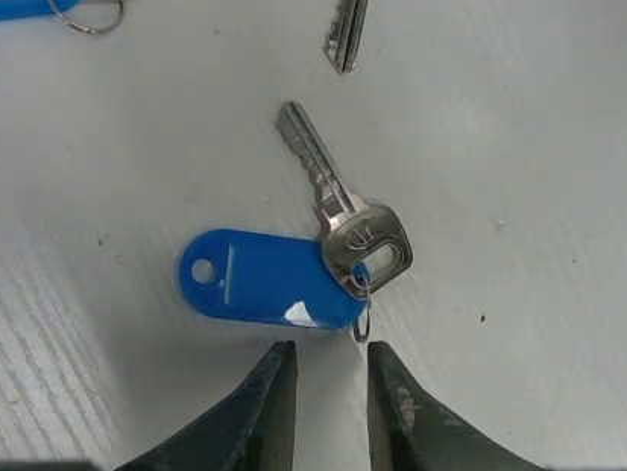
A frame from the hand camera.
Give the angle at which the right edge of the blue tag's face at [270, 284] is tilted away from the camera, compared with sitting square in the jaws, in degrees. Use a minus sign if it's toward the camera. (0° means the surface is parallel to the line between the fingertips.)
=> 18
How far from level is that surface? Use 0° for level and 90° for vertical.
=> 4°
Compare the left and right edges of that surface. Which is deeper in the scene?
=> right
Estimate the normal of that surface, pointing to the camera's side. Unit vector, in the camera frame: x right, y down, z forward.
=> (0.26, -0.10, -0.96)
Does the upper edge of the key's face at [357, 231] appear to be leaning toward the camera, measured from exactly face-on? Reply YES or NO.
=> NO
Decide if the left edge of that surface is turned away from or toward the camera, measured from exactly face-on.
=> toward
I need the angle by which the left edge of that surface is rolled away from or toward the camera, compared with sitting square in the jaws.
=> toward by 21°
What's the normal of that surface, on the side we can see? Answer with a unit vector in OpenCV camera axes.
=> (0.32, -0.15, -0.93)
